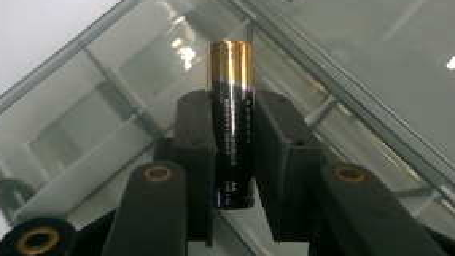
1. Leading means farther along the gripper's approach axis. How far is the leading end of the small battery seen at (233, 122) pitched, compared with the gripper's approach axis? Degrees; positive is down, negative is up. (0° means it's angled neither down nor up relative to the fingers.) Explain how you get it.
Ends: upper (230, 40); lower (236, 207)
Axis, lower to upper (right, down, forward): (-0.03, -1.00, 0.09)
Fingers: (-0.08, -0.37, 0.92)
Result: -63
